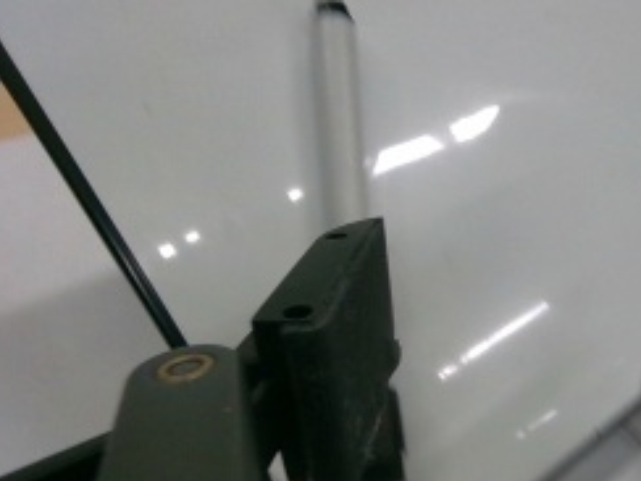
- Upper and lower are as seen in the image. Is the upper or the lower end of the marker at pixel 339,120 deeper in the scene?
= upper
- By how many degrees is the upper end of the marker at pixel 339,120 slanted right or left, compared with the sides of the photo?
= left by 4°
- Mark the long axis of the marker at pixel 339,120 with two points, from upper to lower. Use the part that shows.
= 330,0 and 347,226
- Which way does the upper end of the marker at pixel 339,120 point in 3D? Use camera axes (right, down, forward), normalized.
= (-0.05, -0.98, 0.18)
